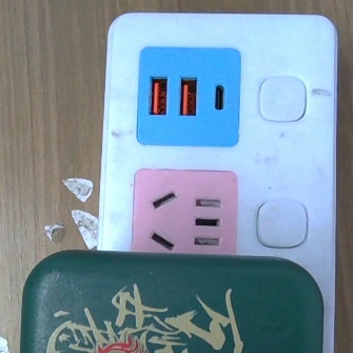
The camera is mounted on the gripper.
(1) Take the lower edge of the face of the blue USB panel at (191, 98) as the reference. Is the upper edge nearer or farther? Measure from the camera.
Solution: farther
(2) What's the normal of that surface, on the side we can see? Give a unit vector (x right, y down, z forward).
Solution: (-0.02, -0.25, -0.97)
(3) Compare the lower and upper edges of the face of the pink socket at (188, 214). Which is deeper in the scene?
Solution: upper
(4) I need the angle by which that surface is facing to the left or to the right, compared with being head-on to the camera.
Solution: right by 1°
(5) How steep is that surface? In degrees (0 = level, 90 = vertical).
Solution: 0°
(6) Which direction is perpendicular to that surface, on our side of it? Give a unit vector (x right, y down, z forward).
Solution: (-0.01, -0.25, -0.97)
